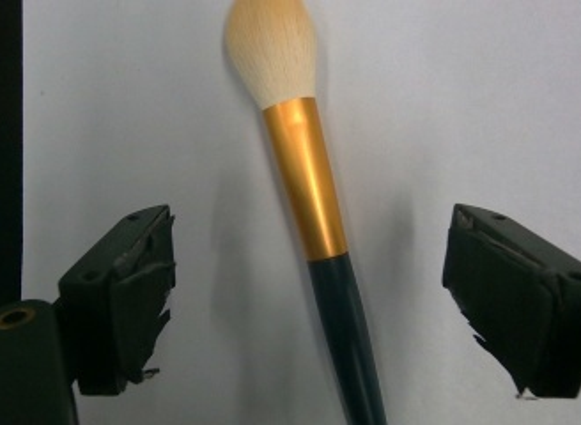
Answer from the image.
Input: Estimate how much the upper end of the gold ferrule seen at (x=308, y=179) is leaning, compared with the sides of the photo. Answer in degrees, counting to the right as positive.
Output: -15
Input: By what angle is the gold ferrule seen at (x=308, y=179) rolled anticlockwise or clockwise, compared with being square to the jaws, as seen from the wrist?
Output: 16° anticlockwise.
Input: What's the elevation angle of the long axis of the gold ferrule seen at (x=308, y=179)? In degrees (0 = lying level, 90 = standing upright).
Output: 3°.
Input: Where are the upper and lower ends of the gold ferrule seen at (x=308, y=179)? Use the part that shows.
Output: (x=287, y=100) and (x=328, y=257)
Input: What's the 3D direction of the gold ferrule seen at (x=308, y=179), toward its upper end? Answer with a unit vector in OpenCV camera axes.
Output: [-0.25, -0.97, 0.00]
